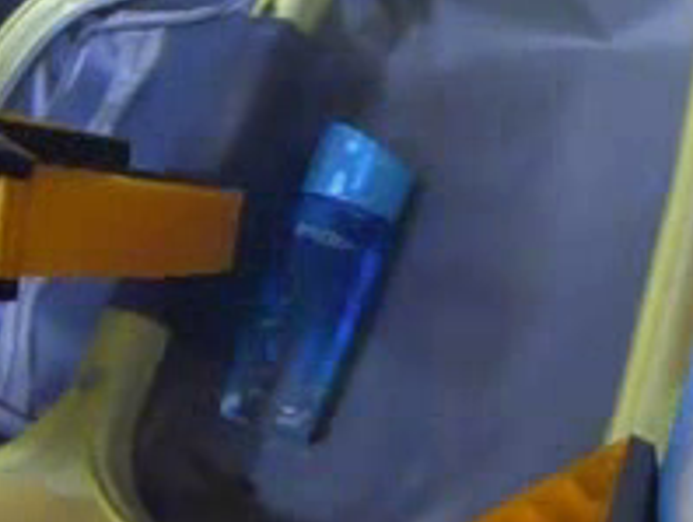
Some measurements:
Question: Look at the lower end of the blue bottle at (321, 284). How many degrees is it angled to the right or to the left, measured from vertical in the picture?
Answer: Left by 21 deg

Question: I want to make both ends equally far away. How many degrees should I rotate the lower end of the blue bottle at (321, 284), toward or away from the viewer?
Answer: Turn it away from the viewer by 7 deg

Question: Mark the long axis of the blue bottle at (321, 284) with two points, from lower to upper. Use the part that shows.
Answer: (265, 432) and (381, 137)

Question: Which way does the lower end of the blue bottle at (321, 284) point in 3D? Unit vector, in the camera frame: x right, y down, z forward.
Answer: [-0.34, 0.93, -0.15]

